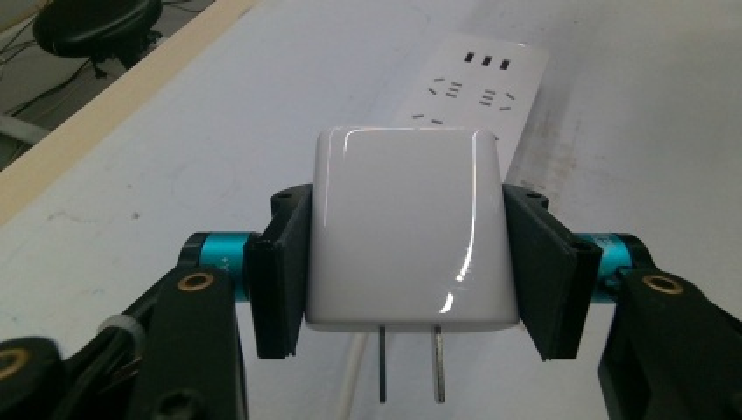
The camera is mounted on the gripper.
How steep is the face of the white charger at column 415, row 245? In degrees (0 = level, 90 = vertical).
15°

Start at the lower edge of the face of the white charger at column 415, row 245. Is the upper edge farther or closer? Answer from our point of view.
farther

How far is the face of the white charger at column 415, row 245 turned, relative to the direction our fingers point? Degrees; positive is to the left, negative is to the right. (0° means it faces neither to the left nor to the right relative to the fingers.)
3

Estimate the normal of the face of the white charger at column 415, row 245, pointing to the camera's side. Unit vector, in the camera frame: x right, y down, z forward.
[-0.04, -0.32, -0.95]

